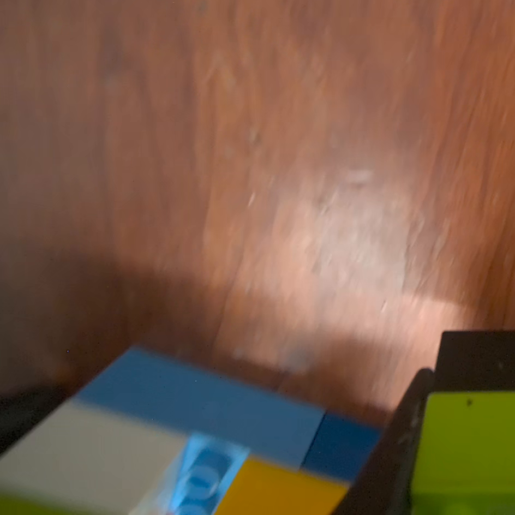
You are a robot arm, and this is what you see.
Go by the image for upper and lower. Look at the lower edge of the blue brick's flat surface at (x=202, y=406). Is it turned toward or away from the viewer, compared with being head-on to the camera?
toward the viewer
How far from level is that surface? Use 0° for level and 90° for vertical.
90 degrees
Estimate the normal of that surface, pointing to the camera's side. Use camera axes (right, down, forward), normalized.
x=0.18, y=-0.78, z=-0.60
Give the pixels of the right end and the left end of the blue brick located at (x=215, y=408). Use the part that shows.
(x=312, y=441) and (x=99, y=368)
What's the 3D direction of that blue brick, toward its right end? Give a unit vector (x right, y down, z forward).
x=0.85, y=0.43, z=-0.31
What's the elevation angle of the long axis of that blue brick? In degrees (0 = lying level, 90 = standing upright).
1 degree
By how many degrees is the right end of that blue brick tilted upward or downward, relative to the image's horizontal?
19 degrees downward
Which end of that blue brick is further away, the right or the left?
the left end
